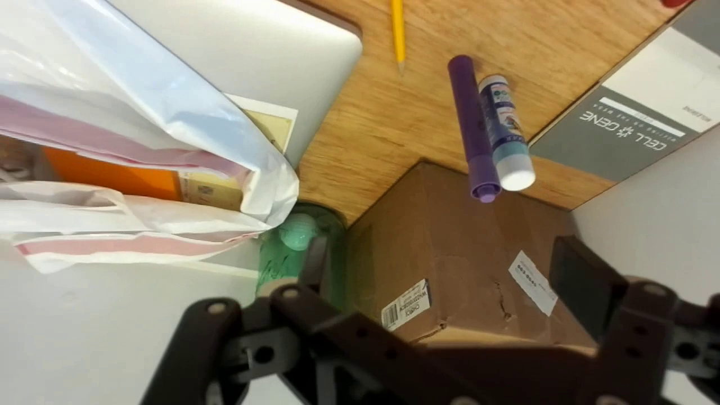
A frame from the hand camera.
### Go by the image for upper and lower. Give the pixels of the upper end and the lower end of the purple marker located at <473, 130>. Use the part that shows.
<457, 56> and <488, 202>

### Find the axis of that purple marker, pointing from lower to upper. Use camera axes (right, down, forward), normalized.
[-0.01, -0.85, 0.53]

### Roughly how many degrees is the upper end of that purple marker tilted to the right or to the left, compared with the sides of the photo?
12 degrees to the left

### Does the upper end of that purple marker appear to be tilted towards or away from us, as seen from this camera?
away from us

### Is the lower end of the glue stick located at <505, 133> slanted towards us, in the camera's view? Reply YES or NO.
YES

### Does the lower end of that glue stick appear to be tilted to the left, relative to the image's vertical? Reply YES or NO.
NO

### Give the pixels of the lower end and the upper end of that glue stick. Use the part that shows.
<521, 189> and <488, 76>

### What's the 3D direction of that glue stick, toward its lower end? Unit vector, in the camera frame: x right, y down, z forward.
[0.05, 0.86, -0.50]

